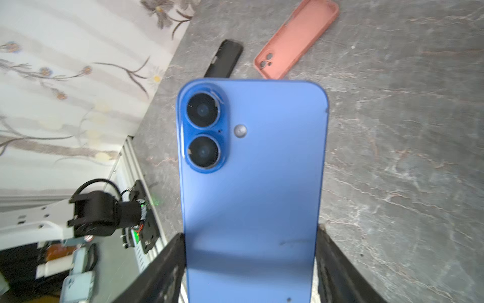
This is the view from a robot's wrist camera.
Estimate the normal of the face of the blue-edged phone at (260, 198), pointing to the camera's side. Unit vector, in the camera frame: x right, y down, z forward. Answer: (-0.06, 0.19, -0.98)
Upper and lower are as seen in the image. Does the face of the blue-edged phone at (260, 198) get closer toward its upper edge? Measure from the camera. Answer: Yes
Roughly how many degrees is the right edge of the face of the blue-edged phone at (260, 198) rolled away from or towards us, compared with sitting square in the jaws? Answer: 2 degrees towards us
